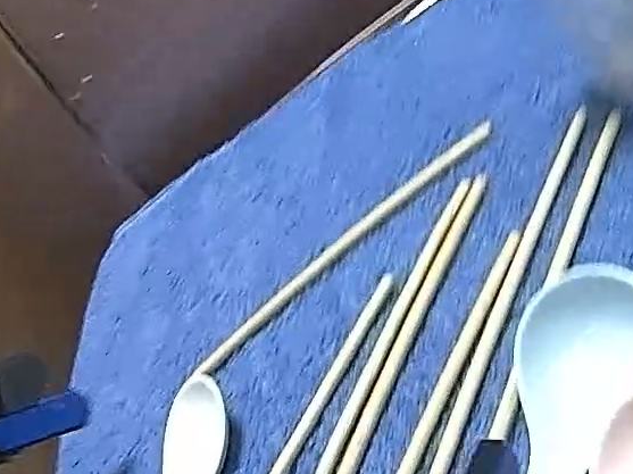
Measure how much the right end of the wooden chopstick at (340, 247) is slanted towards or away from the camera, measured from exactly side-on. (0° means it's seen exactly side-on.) towards by 8 deg
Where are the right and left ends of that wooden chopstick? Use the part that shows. (492, 125) and (197, 376)
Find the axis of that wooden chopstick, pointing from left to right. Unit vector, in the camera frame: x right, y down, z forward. [0.76, -0.63, -0.14]
